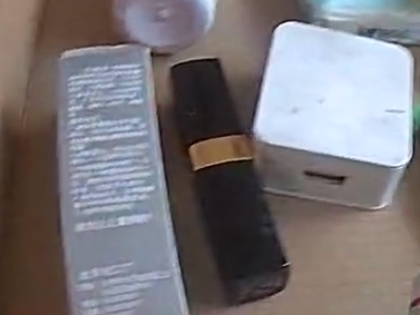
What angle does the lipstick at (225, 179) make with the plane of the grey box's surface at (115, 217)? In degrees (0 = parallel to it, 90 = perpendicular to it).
2 deg
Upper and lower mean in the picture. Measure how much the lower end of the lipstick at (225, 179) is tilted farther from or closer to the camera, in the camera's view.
30 deg closer
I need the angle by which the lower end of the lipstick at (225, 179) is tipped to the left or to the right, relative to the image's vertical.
17 deg right
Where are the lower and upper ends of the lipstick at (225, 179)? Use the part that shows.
(264, 299) and (192, 58)
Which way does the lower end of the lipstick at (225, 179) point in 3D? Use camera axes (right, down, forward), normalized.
(0.24, 0.82, -0.52)
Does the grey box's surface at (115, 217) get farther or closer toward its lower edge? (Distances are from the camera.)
closer
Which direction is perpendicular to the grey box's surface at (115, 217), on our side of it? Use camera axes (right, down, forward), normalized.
(0.04, -0.57, -0.82)
